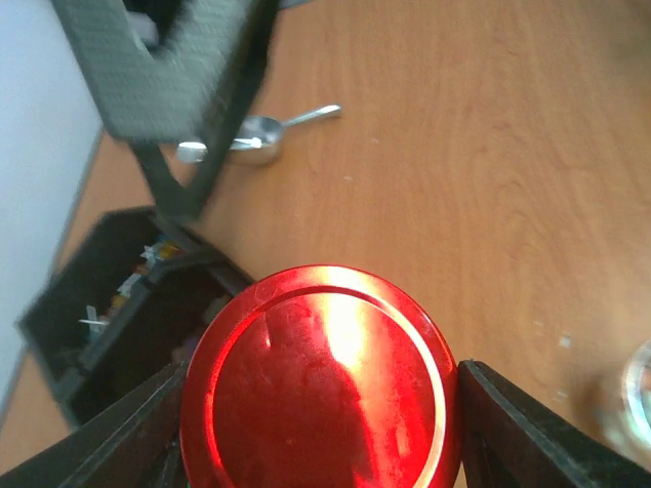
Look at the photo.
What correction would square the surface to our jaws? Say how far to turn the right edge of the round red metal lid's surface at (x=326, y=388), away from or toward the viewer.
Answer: Turn it 2° toward the viewer.
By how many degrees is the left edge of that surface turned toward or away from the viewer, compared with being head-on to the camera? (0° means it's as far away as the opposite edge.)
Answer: 2° toward.
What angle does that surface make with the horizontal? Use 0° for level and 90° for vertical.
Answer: 25°.
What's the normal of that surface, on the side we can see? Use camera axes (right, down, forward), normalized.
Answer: [0.03, -0.39, -0.92]
